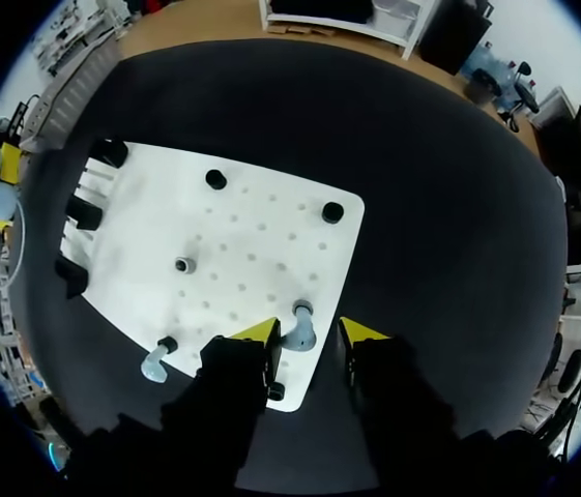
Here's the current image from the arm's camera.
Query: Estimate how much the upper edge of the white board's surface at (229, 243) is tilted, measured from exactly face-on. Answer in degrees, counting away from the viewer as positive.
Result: 8
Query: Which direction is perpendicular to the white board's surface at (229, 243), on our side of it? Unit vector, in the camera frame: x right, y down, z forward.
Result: (-0.05, -0.10, -0.99)
